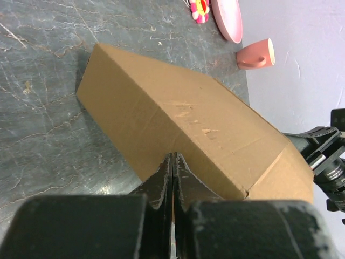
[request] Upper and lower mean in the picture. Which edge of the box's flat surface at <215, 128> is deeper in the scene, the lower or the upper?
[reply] Upper.
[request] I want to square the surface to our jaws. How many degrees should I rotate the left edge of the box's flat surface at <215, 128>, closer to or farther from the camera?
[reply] Turn it 31 deg farther from the camera.
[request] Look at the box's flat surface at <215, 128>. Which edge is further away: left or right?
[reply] Right.
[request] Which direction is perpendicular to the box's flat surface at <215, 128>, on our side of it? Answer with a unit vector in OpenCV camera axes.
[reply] [0.50, -0.75, -0.43]
